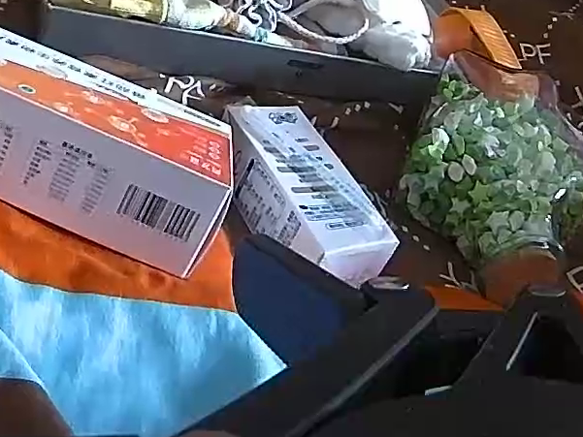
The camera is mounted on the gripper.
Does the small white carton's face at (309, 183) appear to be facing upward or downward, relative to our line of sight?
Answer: upward
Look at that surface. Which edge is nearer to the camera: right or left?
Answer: the left edge
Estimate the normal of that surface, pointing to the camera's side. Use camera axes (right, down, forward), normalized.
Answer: x=0.39, y=-0.71, z=-0.59
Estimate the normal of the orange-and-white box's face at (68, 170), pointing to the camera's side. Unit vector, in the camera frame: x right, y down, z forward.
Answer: x=0.11, y=0.41, z=-0.91
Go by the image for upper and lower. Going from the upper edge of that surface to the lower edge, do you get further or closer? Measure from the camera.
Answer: further
